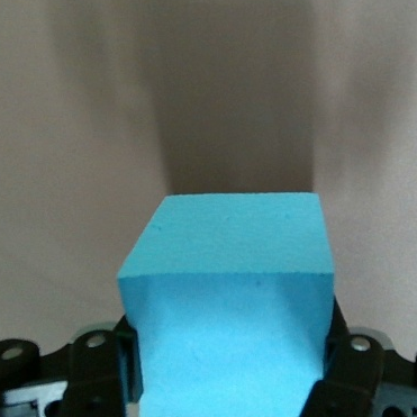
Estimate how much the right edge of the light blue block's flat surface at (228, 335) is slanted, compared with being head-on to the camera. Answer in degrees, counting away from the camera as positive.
-7
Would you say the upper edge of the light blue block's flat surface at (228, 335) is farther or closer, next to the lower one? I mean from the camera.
closer
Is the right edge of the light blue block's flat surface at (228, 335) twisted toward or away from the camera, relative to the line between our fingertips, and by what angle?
1° toward
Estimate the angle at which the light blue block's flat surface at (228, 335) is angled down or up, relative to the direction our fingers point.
10° down
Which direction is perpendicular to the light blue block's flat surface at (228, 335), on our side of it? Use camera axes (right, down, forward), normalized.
[-0.14, 0.38, -0.91]
